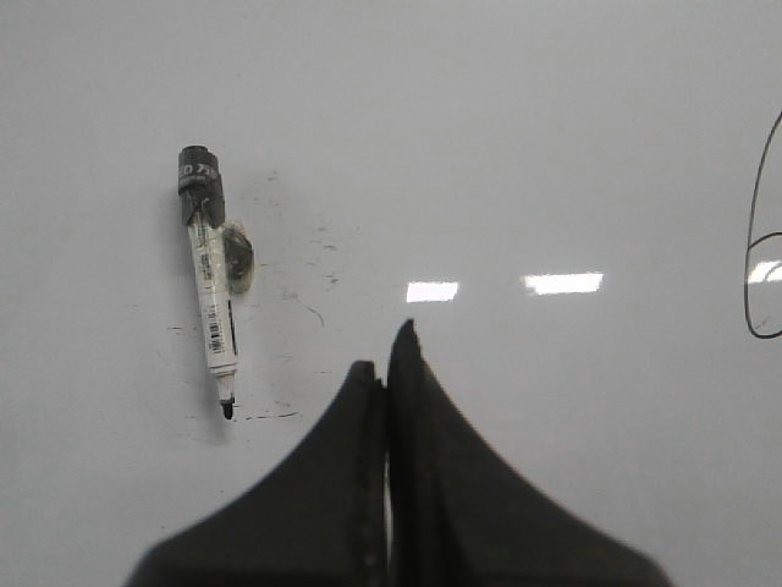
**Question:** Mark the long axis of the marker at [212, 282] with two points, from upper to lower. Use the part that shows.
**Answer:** [195, 145] and [229, 419]

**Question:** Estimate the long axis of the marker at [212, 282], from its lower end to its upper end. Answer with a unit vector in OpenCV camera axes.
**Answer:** (-0.13, -0.99, -0.01)

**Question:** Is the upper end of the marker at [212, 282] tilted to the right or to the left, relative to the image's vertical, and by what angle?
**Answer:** 7° left

